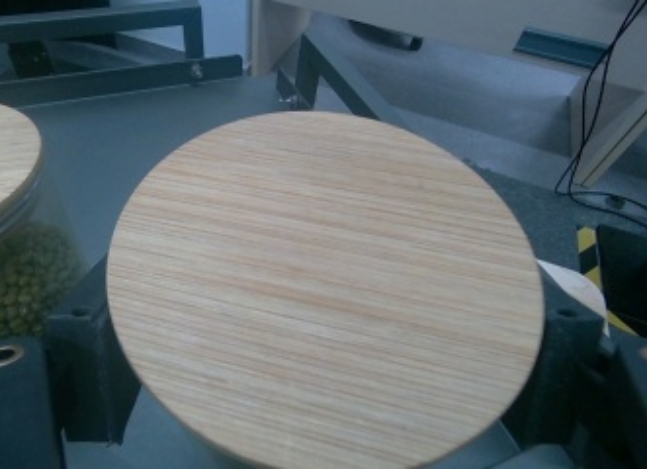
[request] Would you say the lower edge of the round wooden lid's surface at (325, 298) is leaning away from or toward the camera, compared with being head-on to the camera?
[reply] toward the camera
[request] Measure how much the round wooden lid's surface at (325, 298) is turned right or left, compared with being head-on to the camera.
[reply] right by 8 degrees
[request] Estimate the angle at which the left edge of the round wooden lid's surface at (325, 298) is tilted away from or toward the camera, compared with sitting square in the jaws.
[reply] away from the camera by 1 degree
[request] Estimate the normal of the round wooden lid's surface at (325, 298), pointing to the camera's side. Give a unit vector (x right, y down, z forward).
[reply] [0.12, -0.54, -0.83]
